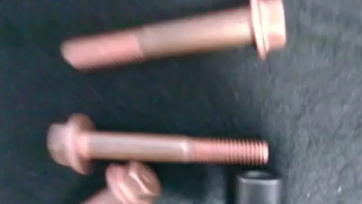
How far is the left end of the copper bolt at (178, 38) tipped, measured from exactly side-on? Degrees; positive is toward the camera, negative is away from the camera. -15
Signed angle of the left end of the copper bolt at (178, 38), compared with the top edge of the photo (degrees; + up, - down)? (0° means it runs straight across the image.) -10
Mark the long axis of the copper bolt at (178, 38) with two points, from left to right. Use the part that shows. (63, 58) and (284, 20)
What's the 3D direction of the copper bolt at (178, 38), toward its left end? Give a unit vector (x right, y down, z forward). x=-0.95, y=0.16, z=0.27
